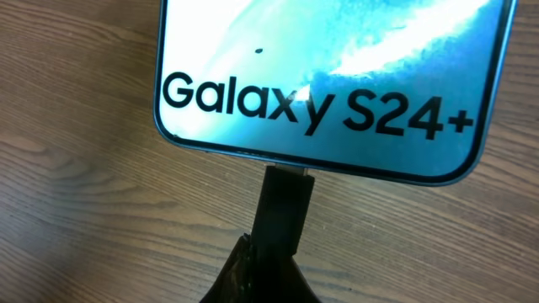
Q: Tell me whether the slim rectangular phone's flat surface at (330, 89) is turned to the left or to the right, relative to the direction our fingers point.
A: To the left.
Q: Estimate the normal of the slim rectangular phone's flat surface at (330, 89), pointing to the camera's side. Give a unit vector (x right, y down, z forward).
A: x=-0.20, y=0.12, z=-0.97
